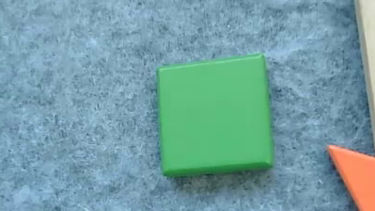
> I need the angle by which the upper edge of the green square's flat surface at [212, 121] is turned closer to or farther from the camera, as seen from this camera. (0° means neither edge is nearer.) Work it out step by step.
Normal (right, down, forward): (-0.25, -0.26, -0.93)
Result: farther by 13°
